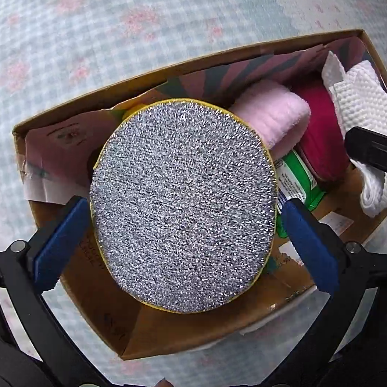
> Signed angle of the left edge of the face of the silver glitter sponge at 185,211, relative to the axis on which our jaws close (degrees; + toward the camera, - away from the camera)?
-5
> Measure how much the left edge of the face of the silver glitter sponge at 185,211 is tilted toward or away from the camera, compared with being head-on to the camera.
5° away
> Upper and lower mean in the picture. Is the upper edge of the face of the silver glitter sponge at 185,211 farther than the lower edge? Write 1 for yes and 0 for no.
0
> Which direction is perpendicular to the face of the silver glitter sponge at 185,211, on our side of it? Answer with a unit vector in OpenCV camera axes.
(-0.04, 0.07, -1.00)
